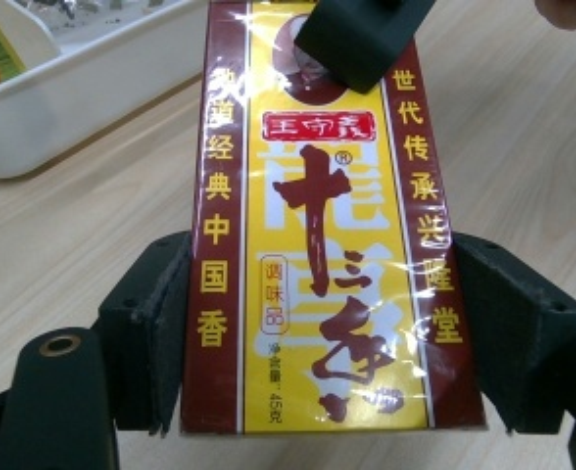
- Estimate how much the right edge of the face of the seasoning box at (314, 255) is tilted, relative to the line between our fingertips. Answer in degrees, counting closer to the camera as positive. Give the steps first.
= Normal (right, down, forward): (0.06, -0.38, -0.92)
Line between the fingertips: (1.00, 0.00, 0.01)
Result: -3
